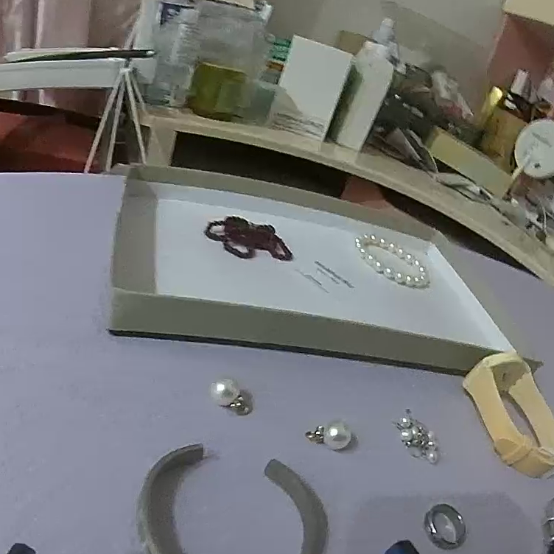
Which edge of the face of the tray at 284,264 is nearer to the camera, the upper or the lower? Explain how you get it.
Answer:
Normal (right, down, forward): (0.30, -0.82, -0.49)
Result: Lower.
